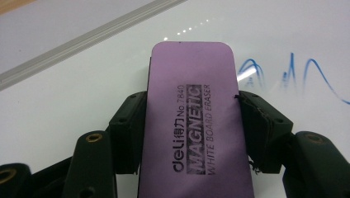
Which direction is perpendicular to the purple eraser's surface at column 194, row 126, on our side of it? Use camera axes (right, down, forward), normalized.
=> x=0.00, y=-0.42, z=-0.91
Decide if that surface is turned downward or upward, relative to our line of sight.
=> up
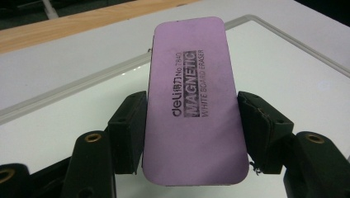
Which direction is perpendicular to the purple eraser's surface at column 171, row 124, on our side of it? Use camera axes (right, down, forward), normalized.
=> x=-0.20, y=-0.33, z=-0.92
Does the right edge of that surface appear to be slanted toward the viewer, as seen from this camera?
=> yes
